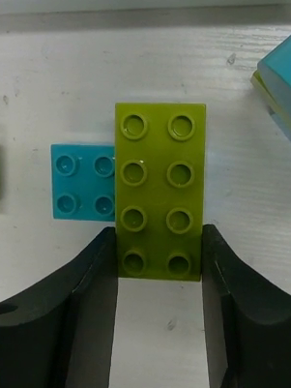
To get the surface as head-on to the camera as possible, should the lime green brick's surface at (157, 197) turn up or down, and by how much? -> Turn it 11° up.
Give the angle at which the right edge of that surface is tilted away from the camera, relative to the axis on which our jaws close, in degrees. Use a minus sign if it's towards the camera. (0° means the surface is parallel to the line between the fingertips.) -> -4
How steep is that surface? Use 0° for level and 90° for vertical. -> 4°.
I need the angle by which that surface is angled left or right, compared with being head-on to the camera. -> 7° left.
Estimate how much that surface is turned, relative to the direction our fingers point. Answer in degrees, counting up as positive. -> 41
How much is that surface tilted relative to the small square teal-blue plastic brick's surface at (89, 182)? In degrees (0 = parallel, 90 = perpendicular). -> 4°.
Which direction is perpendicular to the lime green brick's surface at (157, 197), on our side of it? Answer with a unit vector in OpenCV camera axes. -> (-0.14, 0.18, -0.97)
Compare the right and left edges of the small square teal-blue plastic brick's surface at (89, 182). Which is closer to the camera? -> Right.
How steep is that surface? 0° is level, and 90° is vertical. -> 1°.
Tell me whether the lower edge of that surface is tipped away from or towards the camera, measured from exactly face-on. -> Away.
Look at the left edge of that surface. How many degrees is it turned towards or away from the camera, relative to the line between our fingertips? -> 8° away.
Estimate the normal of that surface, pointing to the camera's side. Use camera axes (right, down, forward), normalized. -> (-0.21, 0.16, -0.96)
